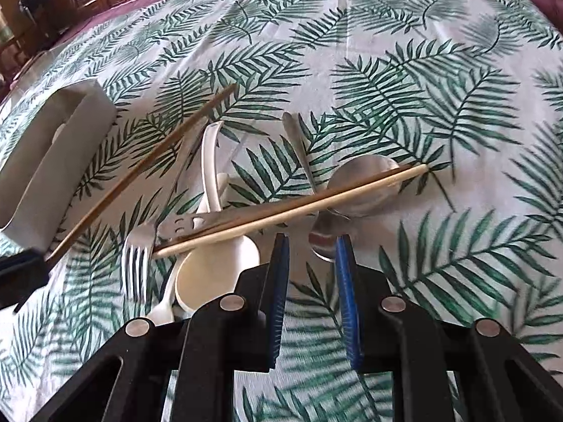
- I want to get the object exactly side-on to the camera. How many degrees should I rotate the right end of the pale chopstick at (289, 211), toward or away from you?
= Turn it away from me by 6 degrees
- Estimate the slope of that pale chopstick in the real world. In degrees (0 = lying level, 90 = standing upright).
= 0 degrees
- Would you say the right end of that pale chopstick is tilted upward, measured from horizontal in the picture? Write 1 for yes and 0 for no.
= 1
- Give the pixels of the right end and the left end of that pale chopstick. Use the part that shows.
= (427, 165) and (151, 252)
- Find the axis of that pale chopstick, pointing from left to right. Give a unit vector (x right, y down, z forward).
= x=0.95, y=-0.30, z=-0.11
